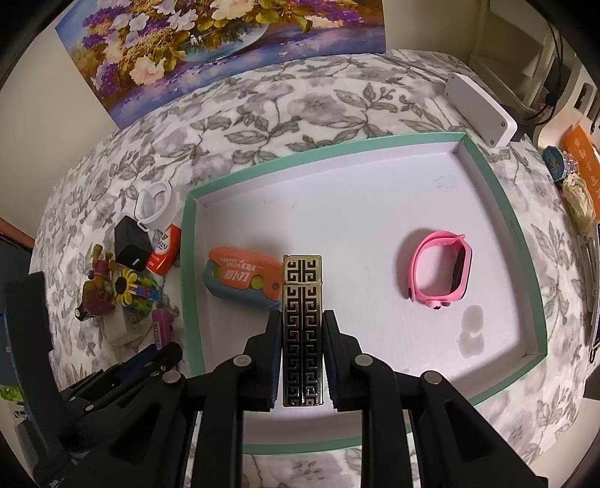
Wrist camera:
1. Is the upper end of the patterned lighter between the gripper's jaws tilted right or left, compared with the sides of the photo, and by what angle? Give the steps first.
Ends: upper 300,255; lower 304,406
Result: left by 1°
